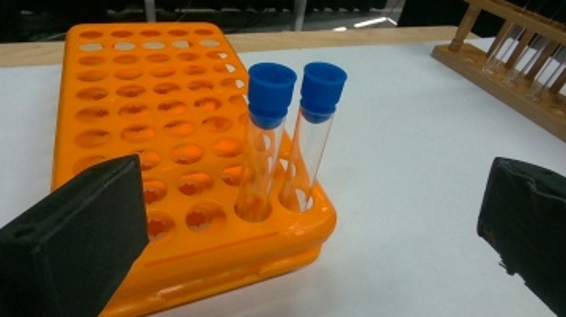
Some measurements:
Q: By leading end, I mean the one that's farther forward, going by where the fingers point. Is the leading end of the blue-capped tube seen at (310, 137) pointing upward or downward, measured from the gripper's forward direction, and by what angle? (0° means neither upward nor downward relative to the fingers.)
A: downward by 66 deg
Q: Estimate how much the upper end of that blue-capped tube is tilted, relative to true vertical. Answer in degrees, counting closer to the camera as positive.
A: 0
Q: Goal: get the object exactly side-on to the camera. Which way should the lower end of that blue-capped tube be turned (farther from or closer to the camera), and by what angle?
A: turn it closer to the camera by 39 deg
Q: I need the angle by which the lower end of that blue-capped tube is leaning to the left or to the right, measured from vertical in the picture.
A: to the left by 14 deg
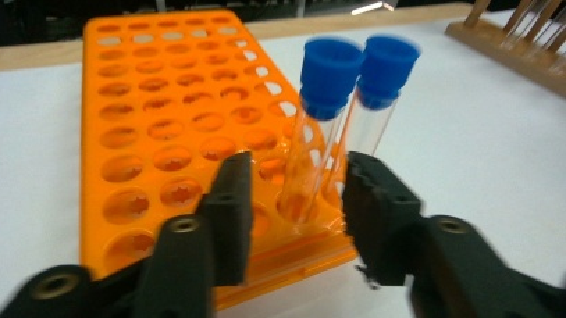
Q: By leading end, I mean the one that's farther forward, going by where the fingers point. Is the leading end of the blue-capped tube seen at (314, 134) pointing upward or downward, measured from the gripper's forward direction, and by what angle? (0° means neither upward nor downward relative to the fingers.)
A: downward by 59 deg
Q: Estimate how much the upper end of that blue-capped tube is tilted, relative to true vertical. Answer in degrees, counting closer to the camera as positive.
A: 2
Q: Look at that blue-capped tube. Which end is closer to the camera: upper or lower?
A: the upper end
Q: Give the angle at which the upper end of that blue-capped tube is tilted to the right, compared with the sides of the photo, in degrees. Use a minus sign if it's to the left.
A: 14
